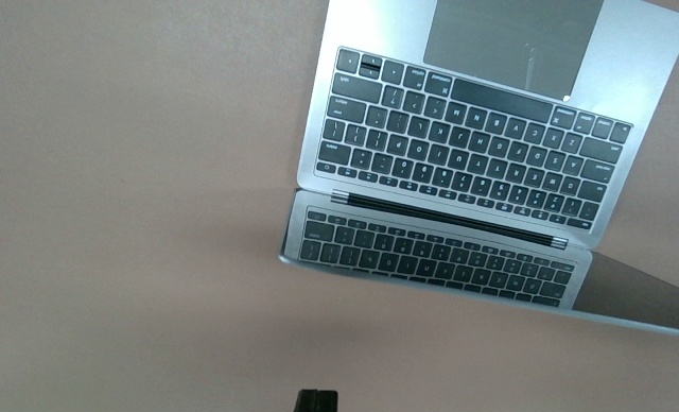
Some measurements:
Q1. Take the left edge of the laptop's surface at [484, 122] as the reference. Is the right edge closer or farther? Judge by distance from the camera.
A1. Farther

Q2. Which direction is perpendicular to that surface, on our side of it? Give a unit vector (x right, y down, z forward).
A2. (0.08, 0.19, -0.98)

